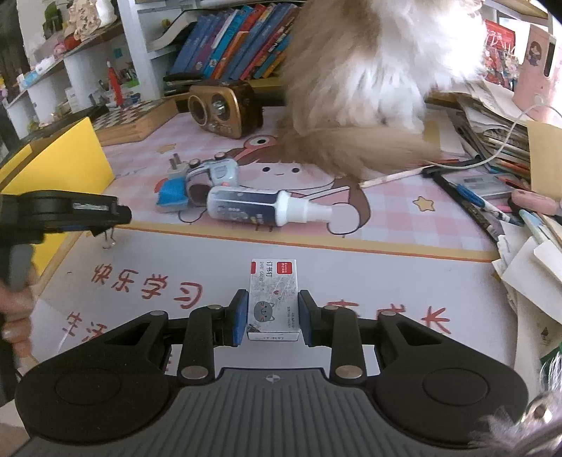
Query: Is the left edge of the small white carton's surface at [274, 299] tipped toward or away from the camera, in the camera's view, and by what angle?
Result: Away by 3 deg.
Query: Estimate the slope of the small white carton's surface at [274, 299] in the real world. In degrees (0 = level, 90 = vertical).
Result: 4 deg.
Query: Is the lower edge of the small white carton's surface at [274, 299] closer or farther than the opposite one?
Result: Closer.
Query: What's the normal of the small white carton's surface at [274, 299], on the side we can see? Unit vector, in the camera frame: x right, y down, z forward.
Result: (-0.02, -0.72, -0.70)
